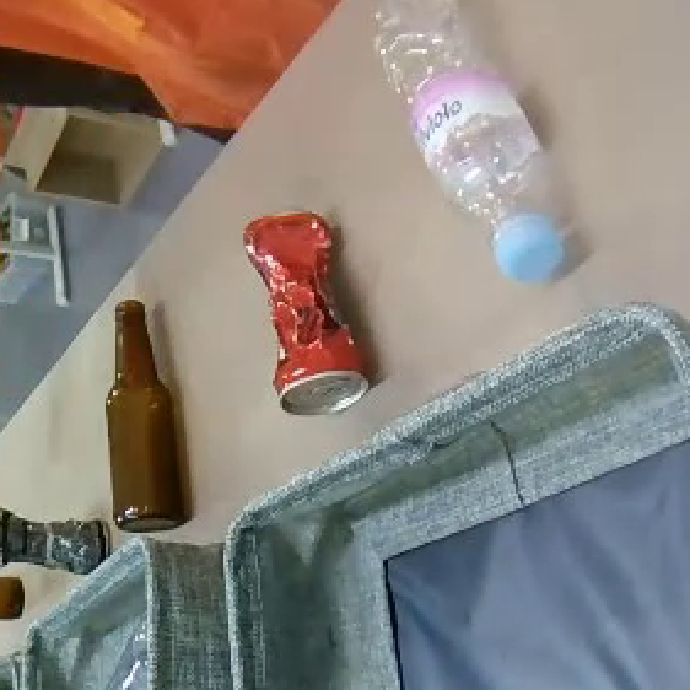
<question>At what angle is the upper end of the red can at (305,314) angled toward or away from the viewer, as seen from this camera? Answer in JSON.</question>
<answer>{"direction": "away", "degrees": 33}</answer>
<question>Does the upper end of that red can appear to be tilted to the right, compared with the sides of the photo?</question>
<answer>No</answer>
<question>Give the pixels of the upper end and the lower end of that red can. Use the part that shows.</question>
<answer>(284,213) and (323,414)</answer>
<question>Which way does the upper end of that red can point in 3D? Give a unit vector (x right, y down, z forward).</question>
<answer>[-0.16, -0.85, 0.51]</answer>
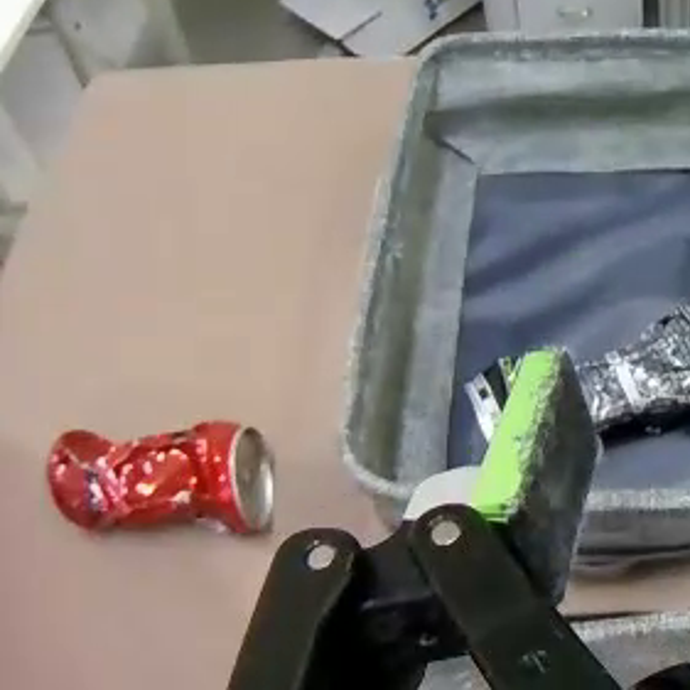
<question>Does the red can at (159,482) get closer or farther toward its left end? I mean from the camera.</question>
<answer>Farther</answer>
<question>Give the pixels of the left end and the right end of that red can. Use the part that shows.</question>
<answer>(47,483) and (273,476)</answer>
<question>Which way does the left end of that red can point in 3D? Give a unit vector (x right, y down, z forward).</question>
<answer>[-0.95, 0.13, 0.29]</answer>
